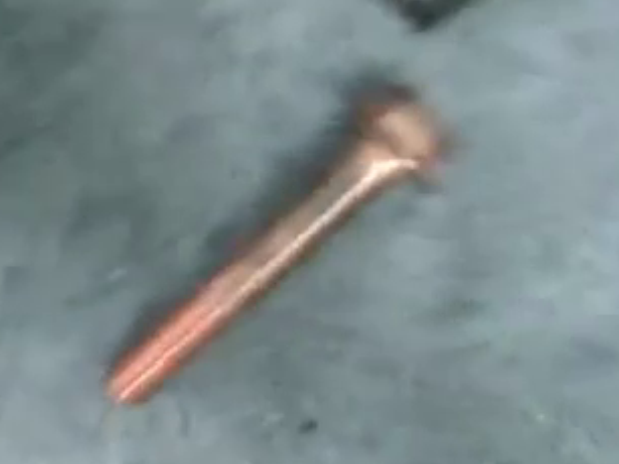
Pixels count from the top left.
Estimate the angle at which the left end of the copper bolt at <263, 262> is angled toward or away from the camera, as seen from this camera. 10 deg away from the camera
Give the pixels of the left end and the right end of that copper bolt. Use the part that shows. <112, 399> and <429, 110>
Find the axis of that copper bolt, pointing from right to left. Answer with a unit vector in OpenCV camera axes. x=-0.73, y=0.67, z=0.11
